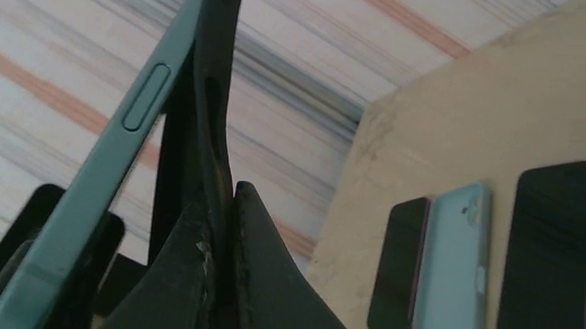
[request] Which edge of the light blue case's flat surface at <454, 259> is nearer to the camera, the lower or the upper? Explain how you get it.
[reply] Normal (right, down, forward): (-0.83, -0.48, -0.28)
Result: Lower.
